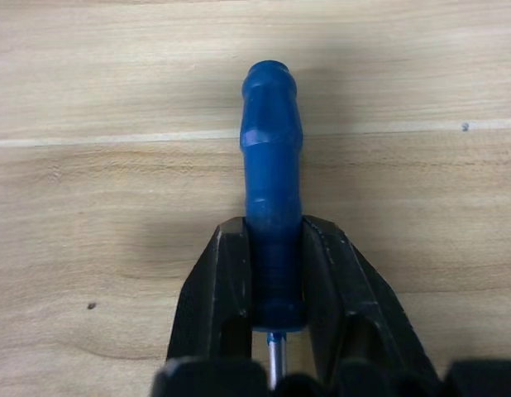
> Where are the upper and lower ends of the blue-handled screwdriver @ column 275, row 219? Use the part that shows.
column 268, row 60 and column 281, row 387
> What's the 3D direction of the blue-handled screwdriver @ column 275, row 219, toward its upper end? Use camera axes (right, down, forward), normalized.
[-0.03, -0.97, 0.25]
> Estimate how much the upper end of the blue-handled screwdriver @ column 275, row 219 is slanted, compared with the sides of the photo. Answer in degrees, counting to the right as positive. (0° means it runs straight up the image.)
-2
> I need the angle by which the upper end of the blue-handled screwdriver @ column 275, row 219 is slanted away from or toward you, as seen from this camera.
13° away from me
